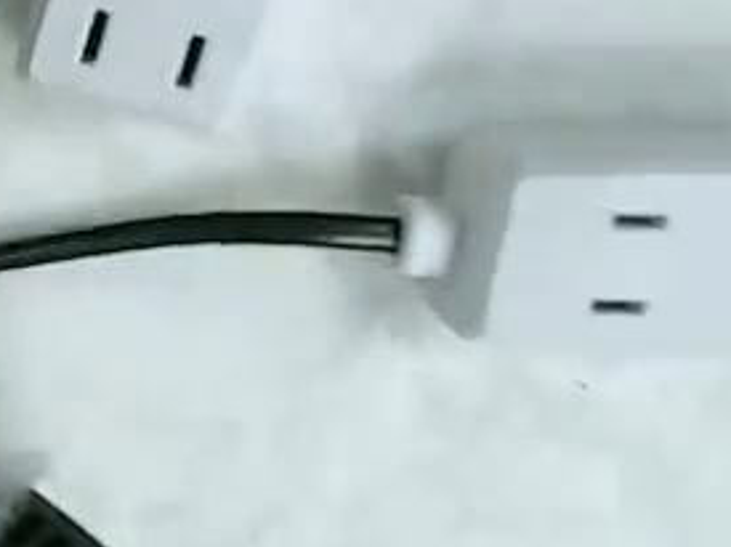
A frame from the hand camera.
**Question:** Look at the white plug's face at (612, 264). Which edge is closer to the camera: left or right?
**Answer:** Left

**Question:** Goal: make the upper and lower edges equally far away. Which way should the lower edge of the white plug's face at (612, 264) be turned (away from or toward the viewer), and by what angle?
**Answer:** Turn it 25° toward the viewer

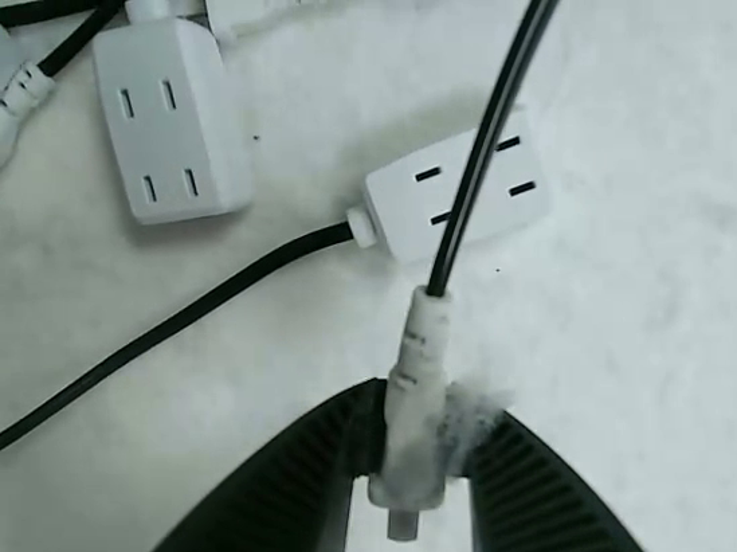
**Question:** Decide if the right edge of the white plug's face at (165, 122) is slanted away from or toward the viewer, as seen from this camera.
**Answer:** Toward

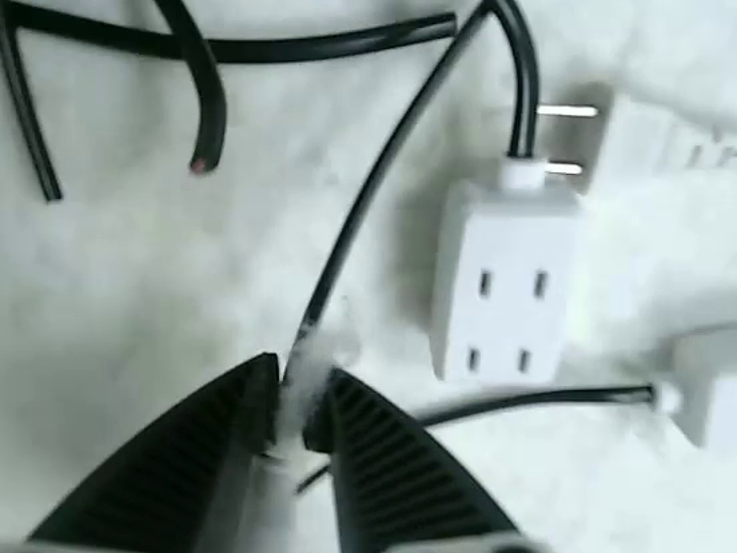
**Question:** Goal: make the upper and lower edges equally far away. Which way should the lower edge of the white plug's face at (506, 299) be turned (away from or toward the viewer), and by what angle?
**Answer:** Turn it 32° toward the viewer

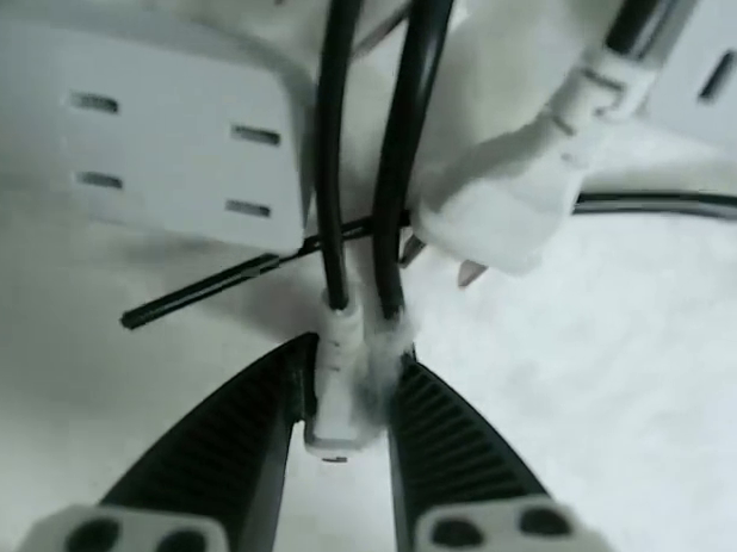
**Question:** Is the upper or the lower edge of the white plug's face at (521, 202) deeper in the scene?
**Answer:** Lower

